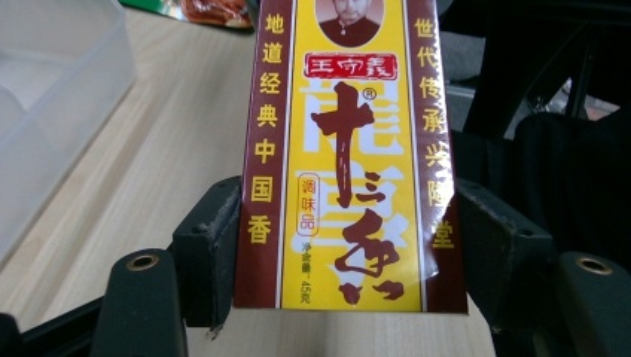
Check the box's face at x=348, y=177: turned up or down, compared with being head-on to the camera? up
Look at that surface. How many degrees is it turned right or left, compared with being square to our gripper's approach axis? 1° left
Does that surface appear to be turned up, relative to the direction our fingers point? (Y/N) Y
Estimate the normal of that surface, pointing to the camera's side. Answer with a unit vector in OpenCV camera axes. x=-0.01, y=-0.32, z=-0.95
